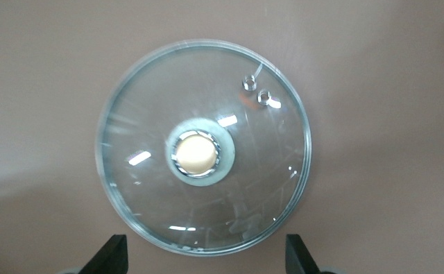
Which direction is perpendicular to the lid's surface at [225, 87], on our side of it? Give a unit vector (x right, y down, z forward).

(-0.05, 0.03, -1.00)

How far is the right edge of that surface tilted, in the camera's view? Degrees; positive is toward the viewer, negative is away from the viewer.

2

